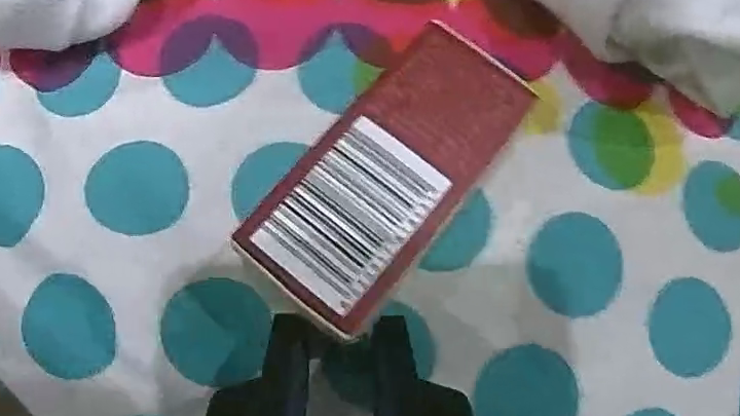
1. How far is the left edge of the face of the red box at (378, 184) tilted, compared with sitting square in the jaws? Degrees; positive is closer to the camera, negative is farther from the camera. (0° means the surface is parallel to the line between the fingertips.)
1
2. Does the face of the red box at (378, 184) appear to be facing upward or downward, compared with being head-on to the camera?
Up
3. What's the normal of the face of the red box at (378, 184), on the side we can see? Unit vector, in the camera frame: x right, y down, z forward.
x=0.08, y=-0.27, z=-0.96
